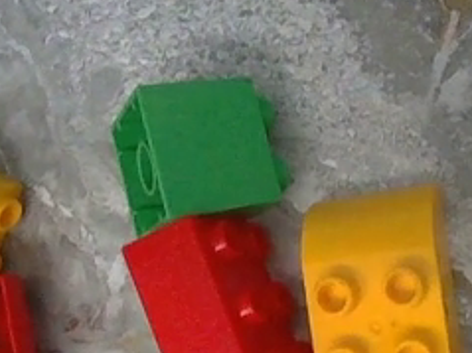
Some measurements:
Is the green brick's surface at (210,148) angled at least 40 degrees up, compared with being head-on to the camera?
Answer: No
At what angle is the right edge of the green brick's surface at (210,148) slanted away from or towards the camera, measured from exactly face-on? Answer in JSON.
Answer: {"direction": "away", "degrees": 20}
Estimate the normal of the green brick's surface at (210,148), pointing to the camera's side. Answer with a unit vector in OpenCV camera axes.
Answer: (0.35, -0.27, -0.90)
